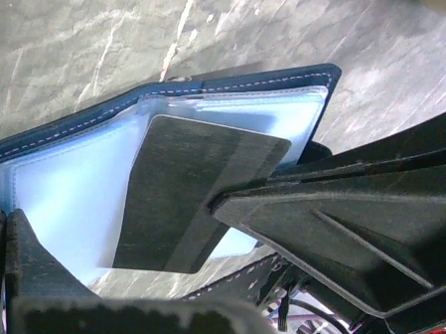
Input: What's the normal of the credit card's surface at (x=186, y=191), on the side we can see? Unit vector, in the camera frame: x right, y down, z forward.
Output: [0.30, 0.63, -0.72]
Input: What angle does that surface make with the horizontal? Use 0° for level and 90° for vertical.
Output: 32°
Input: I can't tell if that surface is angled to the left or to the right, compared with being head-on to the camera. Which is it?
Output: to the right
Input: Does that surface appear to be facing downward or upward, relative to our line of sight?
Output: downward
